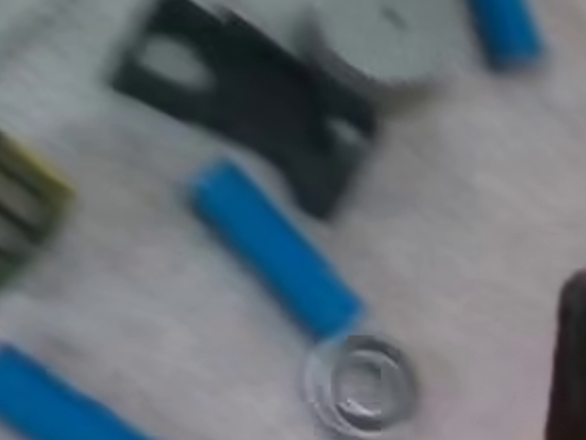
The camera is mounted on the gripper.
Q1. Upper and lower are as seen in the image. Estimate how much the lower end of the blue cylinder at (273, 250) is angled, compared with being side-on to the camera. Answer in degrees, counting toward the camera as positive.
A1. 8

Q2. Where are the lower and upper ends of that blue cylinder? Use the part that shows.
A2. (346, 331) and (203, 171)

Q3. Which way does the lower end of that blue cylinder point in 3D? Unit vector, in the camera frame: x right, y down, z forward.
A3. x=0.67, y=0.73, z=-0.15

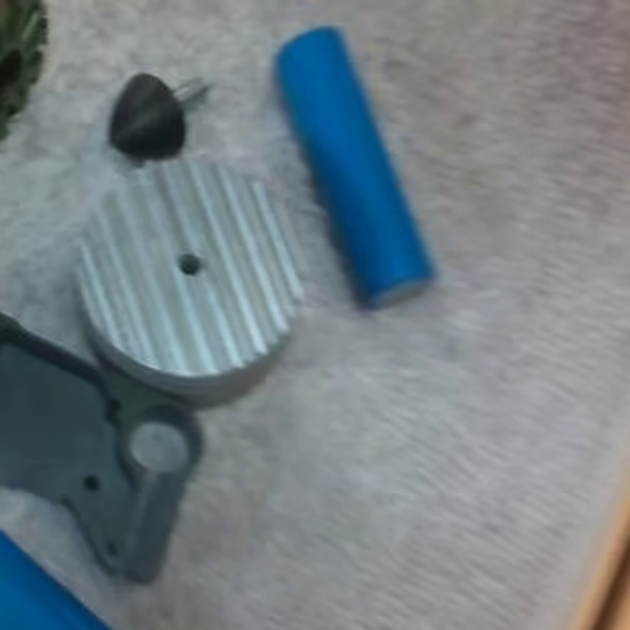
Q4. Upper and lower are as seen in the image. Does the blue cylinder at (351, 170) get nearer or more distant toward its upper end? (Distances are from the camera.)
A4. more distant

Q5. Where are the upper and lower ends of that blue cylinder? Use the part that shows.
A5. (295, 37) and (405, 296)

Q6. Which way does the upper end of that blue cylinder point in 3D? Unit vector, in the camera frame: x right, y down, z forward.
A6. x=-0.38, y=-0.89, z=0.26

